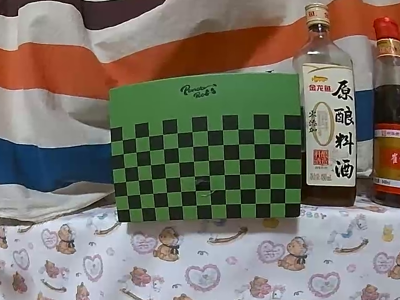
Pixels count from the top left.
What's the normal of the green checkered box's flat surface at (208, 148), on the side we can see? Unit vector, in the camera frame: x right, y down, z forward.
x=-0.15, y=0.00, z=-0.99
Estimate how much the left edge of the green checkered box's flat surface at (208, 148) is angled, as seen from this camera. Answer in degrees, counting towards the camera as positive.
-7
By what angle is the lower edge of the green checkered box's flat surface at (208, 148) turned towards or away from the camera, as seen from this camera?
0 degrees.
